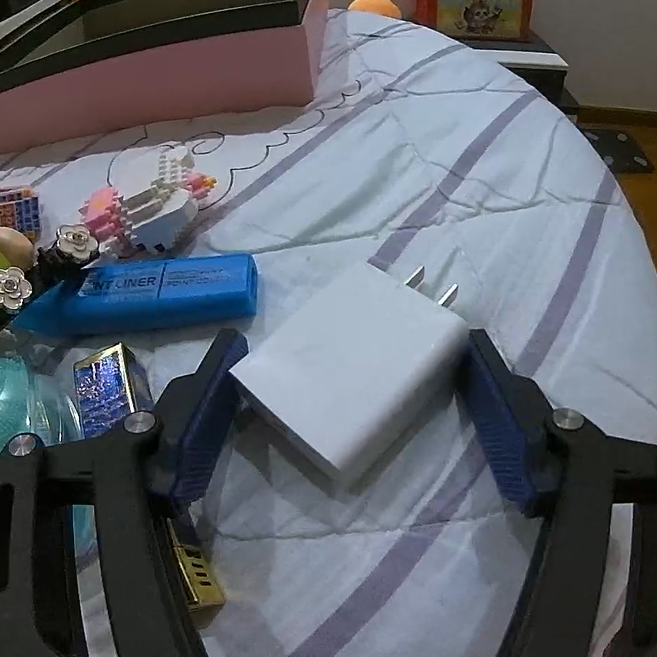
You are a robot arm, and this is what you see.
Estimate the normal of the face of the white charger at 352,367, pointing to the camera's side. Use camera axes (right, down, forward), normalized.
(-0.11, -0.54, -0.83)

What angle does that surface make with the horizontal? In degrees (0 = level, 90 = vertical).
1°

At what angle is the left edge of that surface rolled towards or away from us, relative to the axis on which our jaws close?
4° away from us

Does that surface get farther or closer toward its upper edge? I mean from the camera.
Farther

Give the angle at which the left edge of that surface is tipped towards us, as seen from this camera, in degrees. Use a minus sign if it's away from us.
-4

